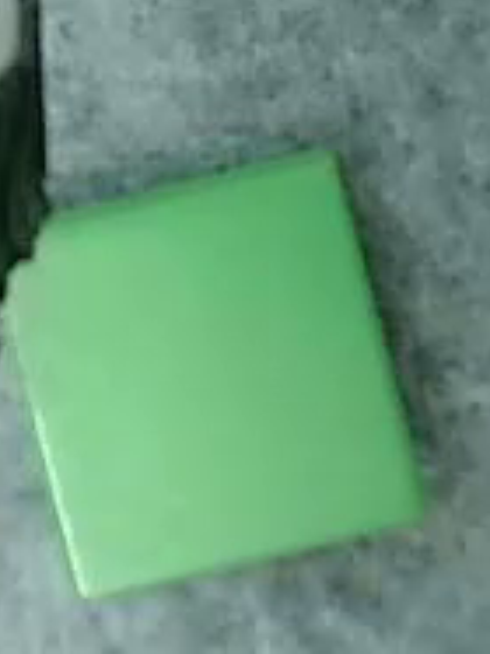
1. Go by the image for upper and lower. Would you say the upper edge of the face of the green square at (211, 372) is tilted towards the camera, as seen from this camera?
yes
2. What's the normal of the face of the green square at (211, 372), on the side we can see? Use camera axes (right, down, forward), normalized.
[0.00, 0.32, -0.95]
